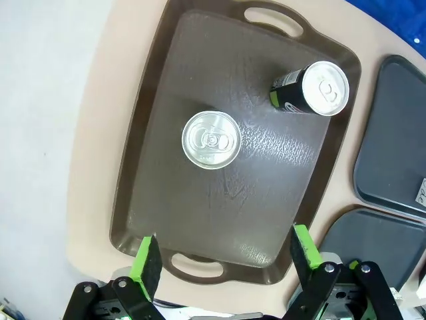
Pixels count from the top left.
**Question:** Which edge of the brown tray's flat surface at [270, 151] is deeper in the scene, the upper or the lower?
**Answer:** The lower edge.

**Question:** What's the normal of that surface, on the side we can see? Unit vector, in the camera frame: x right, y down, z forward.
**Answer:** x=0.03, y=0.22, z=-0.98

